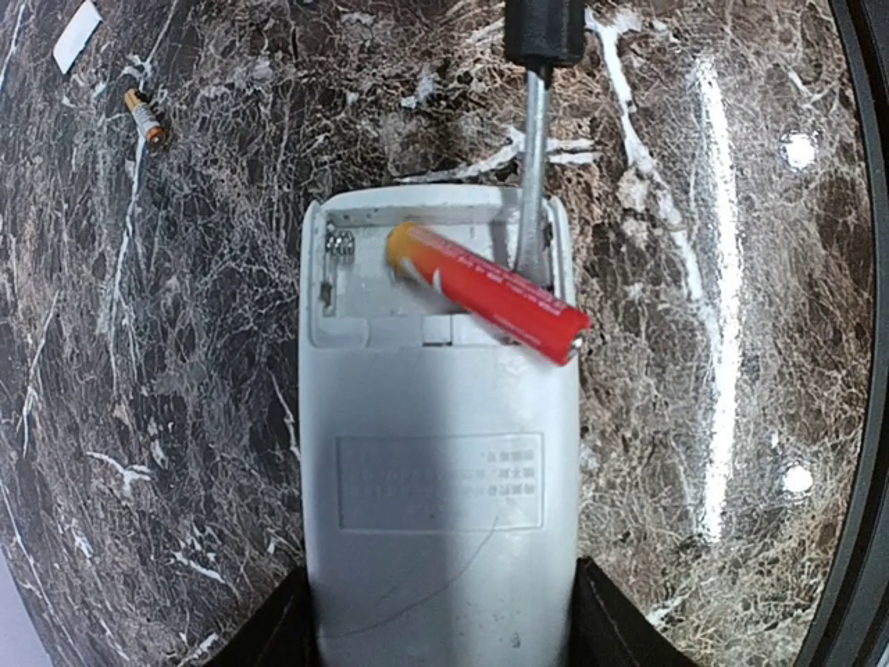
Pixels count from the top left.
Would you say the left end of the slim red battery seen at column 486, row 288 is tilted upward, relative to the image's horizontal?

yes

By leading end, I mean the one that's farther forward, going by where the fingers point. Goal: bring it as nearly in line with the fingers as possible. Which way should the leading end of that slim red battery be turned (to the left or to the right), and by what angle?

turn it right by 51°

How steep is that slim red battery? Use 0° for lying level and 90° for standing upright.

16°

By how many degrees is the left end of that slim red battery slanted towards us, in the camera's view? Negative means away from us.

-26

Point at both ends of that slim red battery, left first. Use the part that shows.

column 390, row 236 and column 581, row 343

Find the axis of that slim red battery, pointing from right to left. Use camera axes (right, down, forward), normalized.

[-0.76, -0.48, 0.44]

